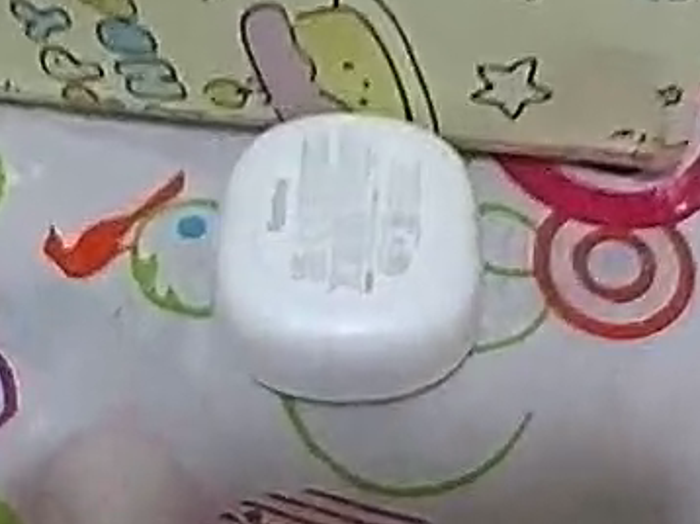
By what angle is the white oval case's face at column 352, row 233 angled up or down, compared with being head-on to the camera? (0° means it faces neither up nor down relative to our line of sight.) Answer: 37 degrees up
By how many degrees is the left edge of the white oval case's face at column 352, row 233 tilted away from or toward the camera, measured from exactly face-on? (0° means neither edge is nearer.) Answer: 0 degrees
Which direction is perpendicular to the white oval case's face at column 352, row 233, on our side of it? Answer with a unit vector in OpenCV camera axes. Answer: [0.00, -0.59, -0.81]
